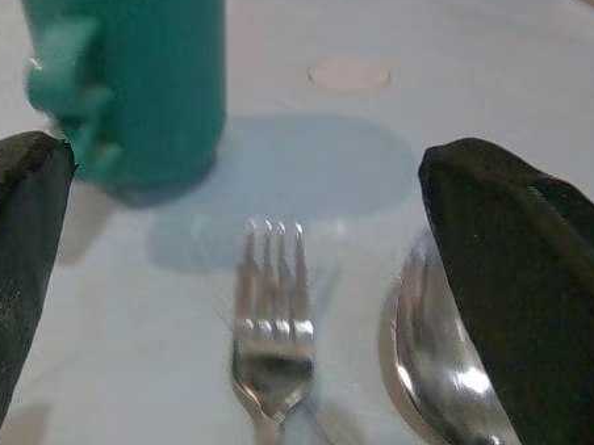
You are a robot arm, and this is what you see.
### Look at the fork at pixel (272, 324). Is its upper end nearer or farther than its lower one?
farther

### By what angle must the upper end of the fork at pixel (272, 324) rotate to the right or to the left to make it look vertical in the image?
turn it left by 1 deg

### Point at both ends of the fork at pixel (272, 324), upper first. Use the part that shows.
(273, 220) and (271, 442)

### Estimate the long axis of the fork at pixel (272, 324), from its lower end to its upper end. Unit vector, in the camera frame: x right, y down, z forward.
[-0.02, -0.65, 0.76]

